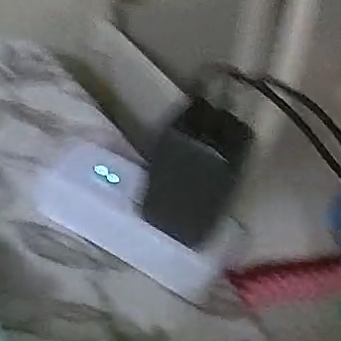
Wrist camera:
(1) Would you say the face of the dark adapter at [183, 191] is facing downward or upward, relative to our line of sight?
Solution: down
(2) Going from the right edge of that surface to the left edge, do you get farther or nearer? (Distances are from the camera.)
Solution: farther
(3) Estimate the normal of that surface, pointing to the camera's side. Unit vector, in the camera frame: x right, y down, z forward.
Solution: [-0.43, 0.51, -0.75]
